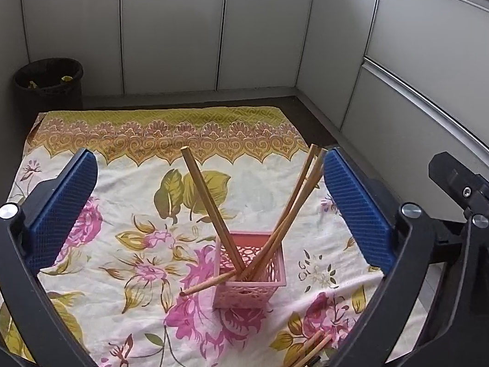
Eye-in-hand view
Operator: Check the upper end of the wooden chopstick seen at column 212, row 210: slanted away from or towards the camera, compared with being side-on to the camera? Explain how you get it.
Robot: Ends: upper column 183, row 146; lower column 242, row 271
Axis, lower to upper (right, down, forward): x=-0.34, y=-0.84, z=-0.42
Result: towards
